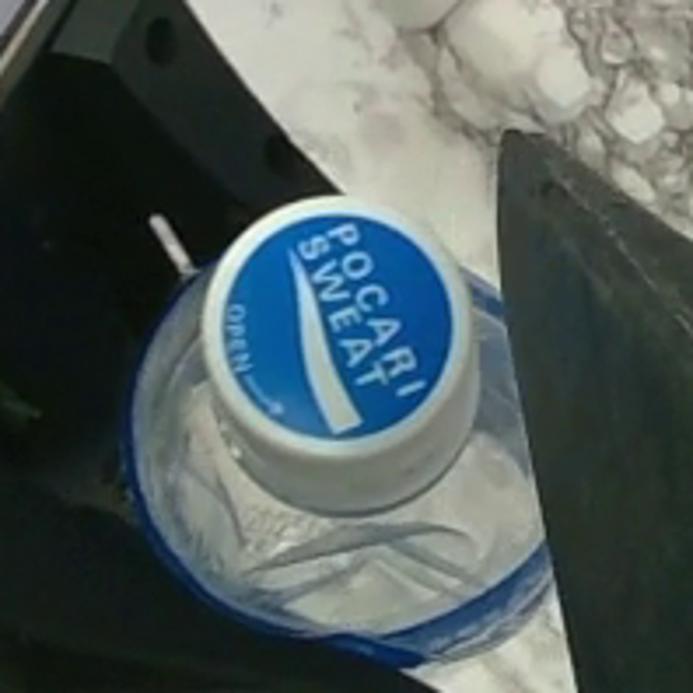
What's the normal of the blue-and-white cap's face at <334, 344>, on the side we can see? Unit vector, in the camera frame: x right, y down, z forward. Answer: (-0.09, -0.25, -0.96)
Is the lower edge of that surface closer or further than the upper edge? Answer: Closer
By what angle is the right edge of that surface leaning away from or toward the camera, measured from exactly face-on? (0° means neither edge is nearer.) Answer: Toward by 6 degrees
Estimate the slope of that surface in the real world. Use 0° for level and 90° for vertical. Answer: 22 degrees
